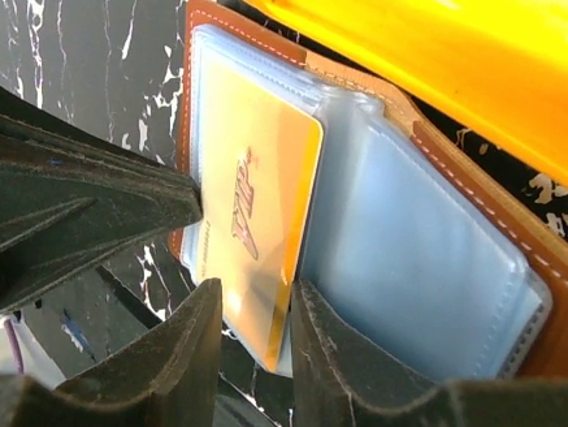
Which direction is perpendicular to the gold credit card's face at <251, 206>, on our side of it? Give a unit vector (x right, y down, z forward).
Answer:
[-0.78, 0.23, -0.58]
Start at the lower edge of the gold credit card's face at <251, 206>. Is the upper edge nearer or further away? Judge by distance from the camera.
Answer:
nearer
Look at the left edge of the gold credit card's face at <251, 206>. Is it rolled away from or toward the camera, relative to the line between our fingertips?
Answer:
away
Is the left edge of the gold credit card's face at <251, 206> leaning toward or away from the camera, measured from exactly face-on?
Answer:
away
